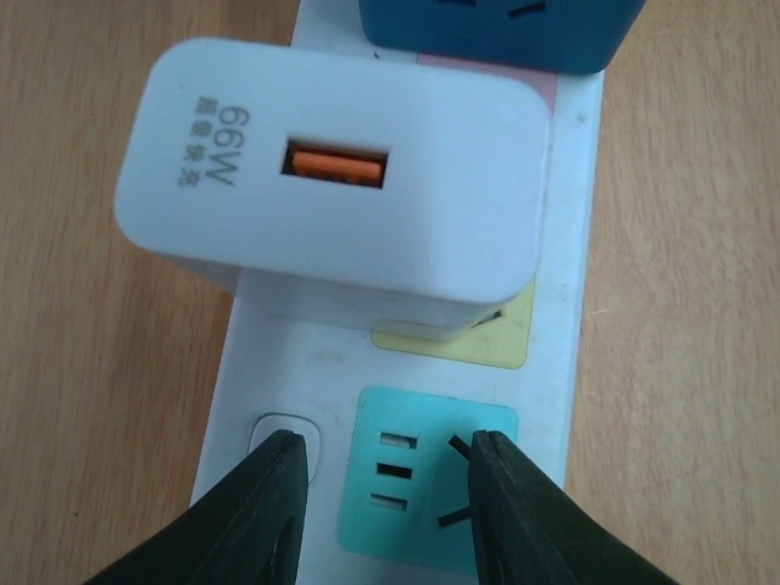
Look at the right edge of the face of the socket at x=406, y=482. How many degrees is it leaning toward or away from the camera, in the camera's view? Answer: 0 deg
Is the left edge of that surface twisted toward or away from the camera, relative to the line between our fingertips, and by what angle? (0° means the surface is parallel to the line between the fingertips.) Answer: 1 deg away from the camera
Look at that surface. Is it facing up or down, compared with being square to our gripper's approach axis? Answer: up
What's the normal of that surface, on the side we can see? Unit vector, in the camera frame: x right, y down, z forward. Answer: (-0.03, -0.17, -0.99)
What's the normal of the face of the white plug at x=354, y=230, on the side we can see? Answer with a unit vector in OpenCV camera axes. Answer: (-0.01, -0.17, -0.99)
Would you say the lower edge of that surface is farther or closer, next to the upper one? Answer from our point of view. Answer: closer
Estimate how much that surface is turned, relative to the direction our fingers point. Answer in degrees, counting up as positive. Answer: 36
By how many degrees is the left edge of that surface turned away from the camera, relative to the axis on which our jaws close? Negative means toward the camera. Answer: 0
